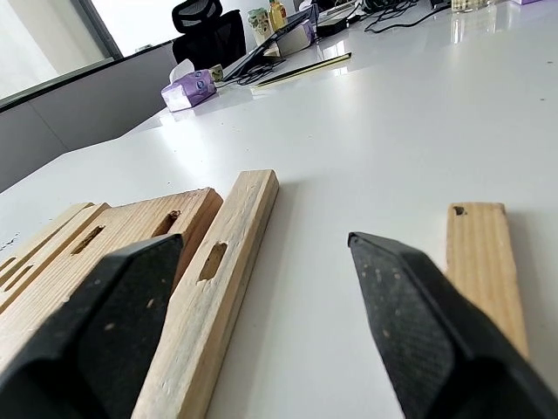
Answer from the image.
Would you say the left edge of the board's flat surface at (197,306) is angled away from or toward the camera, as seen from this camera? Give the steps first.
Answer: Normal (right, down, forward): [-0.26, -0.77, -0.58]
Result: away from the camera
